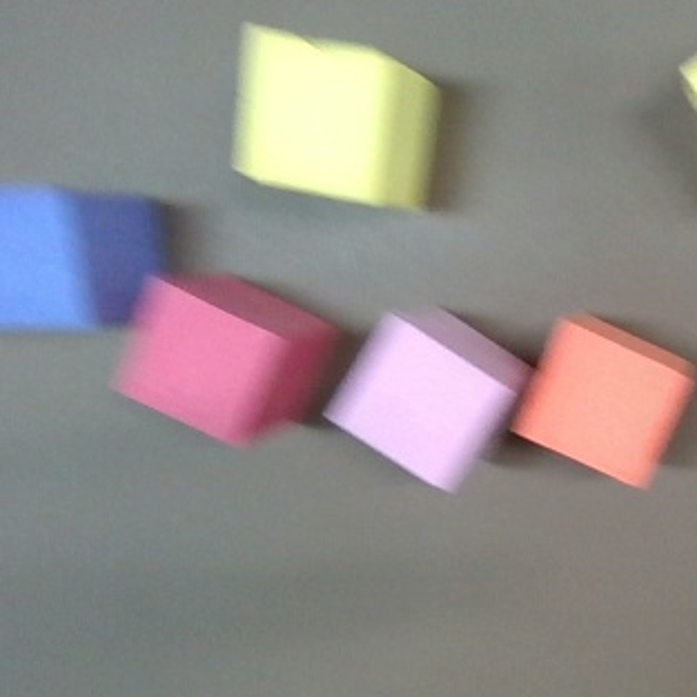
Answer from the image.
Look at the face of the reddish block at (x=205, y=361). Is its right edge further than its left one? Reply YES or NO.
NO
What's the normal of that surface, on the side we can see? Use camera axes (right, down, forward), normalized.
x=-0.39, y=0.10, z=-0.91
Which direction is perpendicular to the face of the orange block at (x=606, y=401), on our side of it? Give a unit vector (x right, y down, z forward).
x=-0.39, y=0.09, z=-0.92
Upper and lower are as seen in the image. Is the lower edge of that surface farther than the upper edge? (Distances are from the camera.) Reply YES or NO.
YES
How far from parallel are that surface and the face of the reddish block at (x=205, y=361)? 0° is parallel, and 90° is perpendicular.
0 degrees
